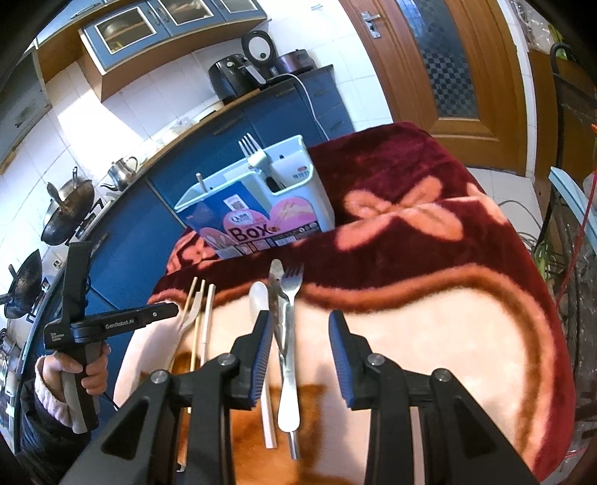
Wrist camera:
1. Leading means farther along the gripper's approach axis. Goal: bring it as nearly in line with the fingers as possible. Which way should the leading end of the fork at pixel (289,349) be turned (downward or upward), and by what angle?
turn it down by 31 degrees
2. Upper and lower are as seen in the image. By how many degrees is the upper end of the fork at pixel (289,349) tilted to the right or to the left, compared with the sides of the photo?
right by 1 degree
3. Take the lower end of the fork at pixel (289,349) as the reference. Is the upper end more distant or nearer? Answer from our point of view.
more distant
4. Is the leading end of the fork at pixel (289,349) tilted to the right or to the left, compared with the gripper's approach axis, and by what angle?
0 degrees
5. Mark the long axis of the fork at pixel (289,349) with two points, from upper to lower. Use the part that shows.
(291,264) and (288,432)
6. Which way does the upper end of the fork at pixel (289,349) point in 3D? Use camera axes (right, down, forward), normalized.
x=0.00, y=-0.67, z=0.74
